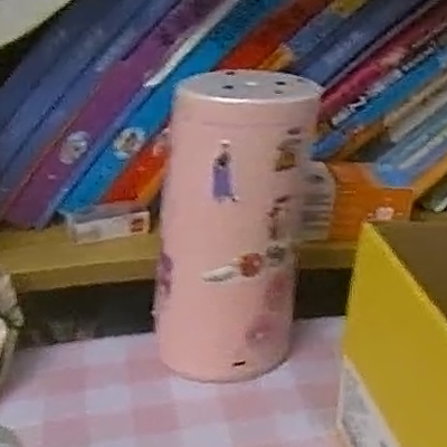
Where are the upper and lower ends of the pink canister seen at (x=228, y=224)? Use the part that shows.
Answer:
(x=251, y=71) and (x=217, y=380)
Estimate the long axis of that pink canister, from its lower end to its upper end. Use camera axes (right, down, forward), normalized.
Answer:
x=0.06, y=-0.94, z=-0.34
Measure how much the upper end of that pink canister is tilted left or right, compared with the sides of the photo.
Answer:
6° right
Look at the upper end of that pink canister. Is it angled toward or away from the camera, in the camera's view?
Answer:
toward the camera
